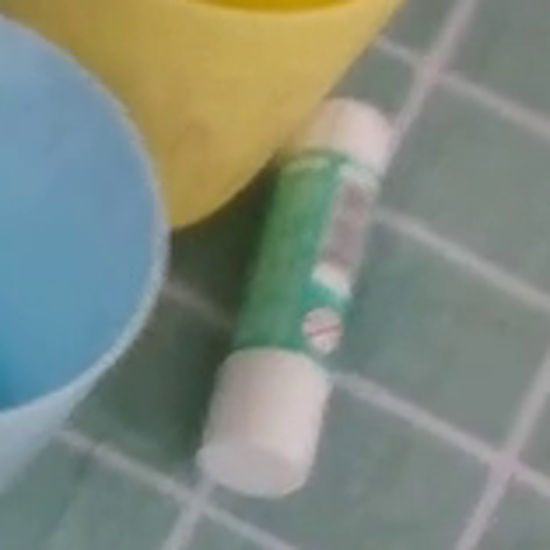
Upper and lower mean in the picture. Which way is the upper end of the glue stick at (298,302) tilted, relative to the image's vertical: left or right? right
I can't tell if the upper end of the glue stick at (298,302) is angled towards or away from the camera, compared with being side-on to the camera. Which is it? away from the camera
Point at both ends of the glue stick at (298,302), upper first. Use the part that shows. (348,100) and (250,496)
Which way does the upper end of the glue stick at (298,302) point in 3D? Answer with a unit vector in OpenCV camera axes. [0.17, -0.78, 0.60]
